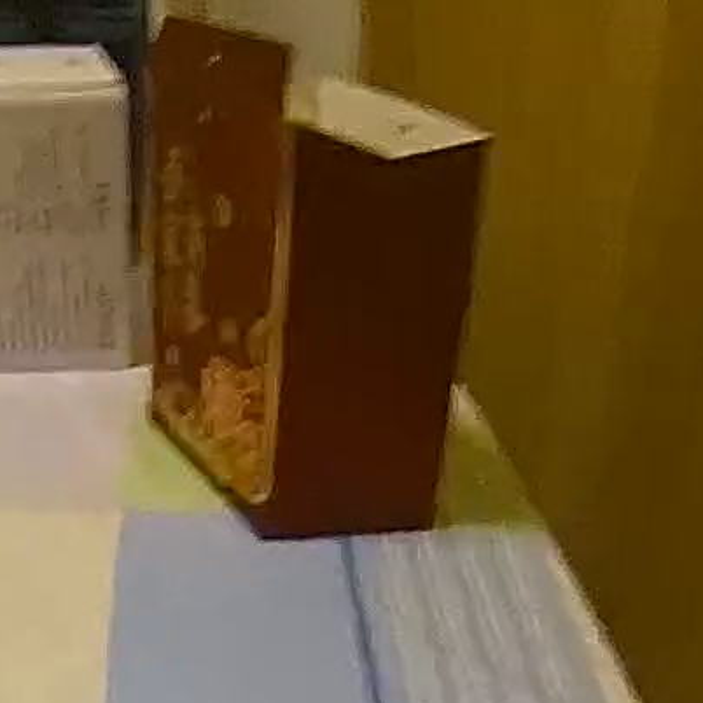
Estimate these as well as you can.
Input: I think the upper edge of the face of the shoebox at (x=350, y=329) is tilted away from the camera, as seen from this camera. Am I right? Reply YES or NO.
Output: NO
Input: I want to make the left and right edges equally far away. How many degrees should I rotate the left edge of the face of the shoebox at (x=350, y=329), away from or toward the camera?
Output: turn it 27 degrees away from the camera
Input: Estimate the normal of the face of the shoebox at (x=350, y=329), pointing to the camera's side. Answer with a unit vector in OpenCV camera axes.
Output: (0.42, 0.36, -0.83)
